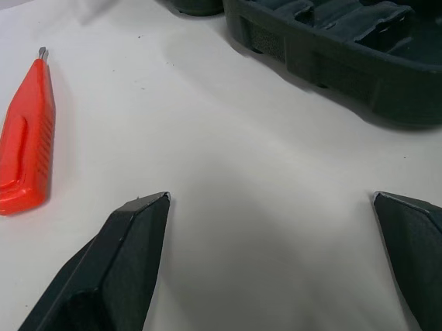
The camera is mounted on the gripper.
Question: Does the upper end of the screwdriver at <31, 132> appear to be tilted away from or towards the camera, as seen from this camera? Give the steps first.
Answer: Ends: upper <40, 46>; lower <23, 215>
Axis, lower to upper (right, down, forward): [-0.28, -0.72, 0.64]
Result: Away from the camera.

